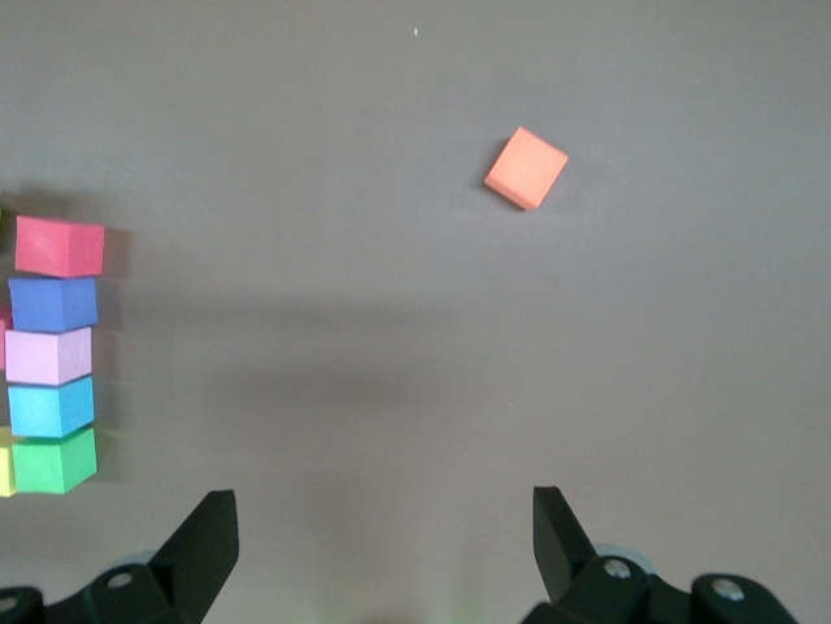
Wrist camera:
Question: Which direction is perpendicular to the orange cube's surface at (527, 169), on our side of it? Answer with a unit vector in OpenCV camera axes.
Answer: [-0.08, 0.17, -0.98]

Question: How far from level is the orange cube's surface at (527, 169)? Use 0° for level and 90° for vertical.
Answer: 2 degrees

